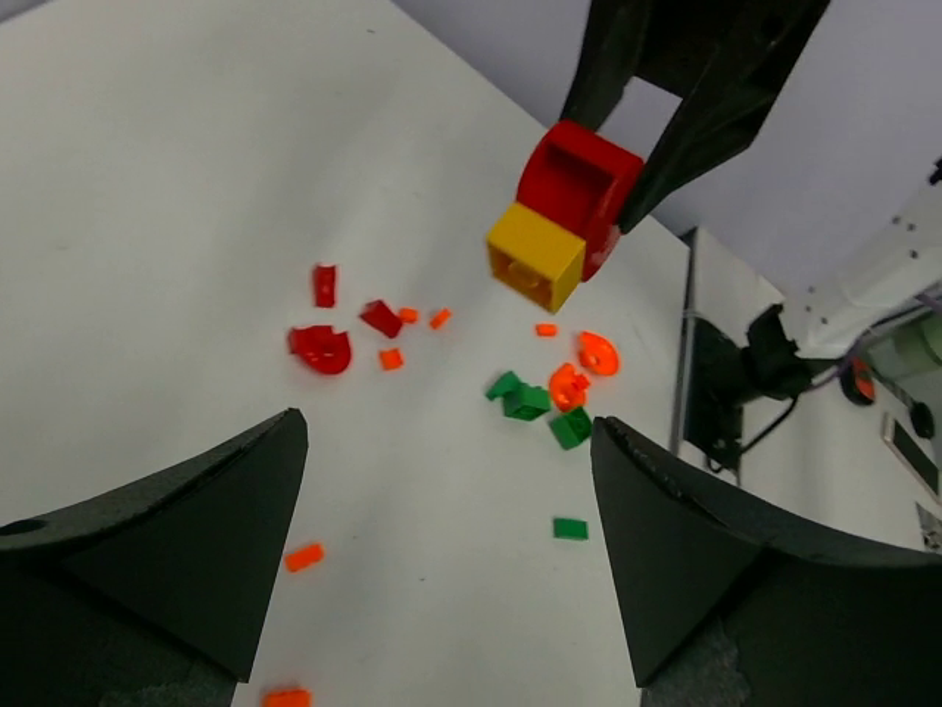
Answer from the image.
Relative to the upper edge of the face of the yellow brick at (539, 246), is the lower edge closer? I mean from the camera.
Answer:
Yes.
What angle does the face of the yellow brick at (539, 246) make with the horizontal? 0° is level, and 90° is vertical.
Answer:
45°.
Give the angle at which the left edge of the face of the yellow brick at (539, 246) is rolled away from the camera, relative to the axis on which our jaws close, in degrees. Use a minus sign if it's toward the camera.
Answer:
11
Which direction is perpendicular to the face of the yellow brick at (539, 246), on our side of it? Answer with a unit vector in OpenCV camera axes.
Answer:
x=-0.19, y=-0.20, z=-0.96
